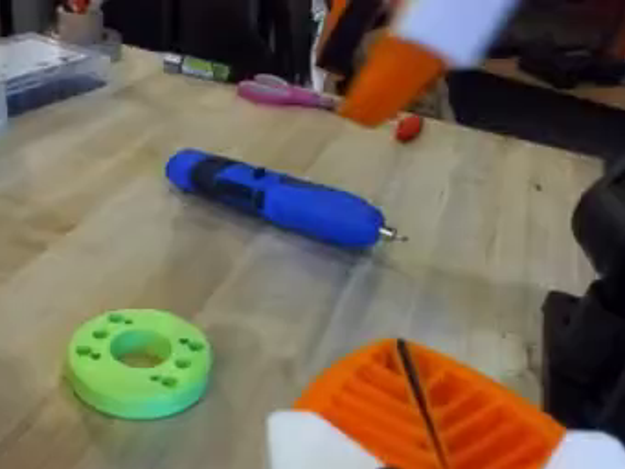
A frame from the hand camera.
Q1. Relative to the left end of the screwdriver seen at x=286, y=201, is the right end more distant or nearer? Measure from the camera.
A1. nearer

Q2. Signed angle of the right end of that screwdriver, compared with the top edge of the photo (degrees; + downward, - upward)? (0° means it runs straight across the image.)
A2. 17

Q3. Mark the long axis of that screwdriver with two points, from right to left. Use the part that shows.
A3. x=405, y=238 and x=167, y=163

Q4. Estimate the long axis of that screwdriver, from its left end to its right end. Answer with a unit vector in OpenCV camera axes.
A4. [0.90, 0.30, -0.31]

